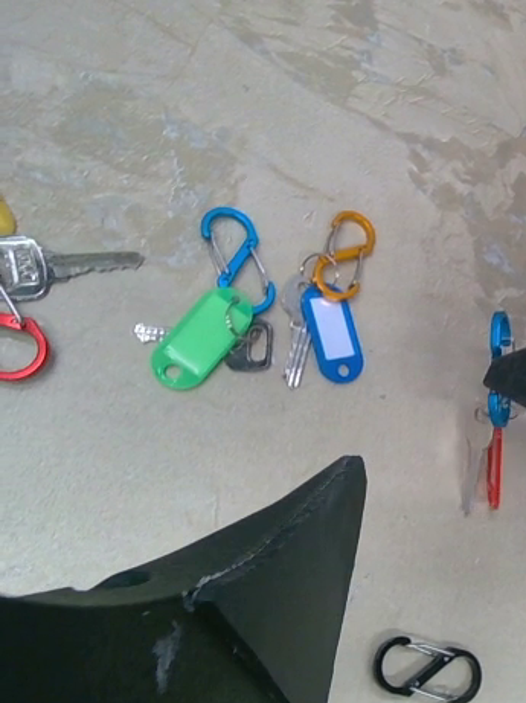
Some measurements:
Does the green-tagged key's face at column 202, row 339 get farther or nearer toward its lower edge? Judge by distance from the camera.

Nearer

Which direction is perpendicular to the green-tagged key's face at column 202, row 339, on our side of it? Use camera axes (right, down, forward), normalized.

x=0.06, y=-0.21, z=-0.98

